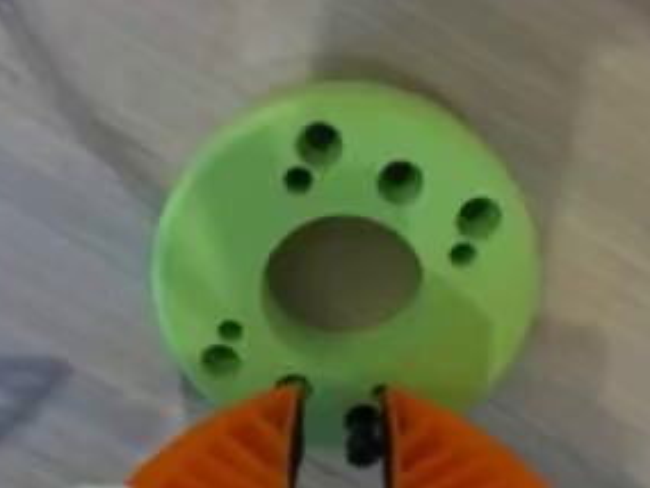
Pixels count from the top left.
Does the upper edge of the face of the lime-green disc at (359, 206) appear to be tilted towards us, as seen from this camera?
Yep.
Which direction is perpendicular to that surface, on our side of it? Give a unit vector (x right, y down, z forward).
[-0.01, 0.36, -0.93]
